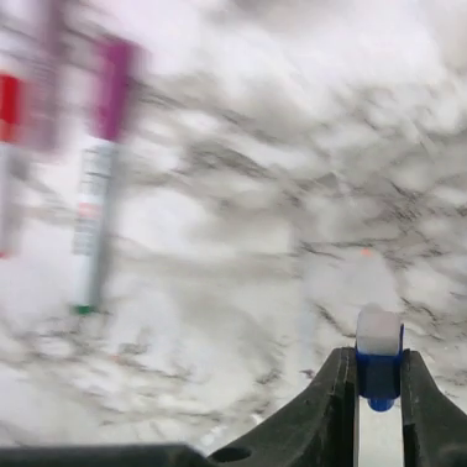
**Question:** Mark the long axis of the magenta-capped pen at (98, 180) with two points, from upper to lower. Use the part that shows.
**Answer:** (119, 38) and (79, 313)

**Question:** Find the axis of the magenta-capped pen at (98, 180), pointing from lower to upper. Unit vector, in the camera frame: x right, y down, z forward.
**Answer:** [0.27, -0.82, -0.51]

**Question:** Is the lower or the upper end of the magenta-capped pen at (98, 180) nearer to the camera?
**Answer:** upper

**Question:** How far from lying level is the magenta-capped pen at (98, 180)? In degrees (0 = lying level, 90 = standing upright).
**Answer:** 2 deg

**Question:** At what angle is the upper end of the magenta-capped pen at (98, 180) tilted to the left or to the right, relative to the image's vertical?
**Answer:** right by 8 deg

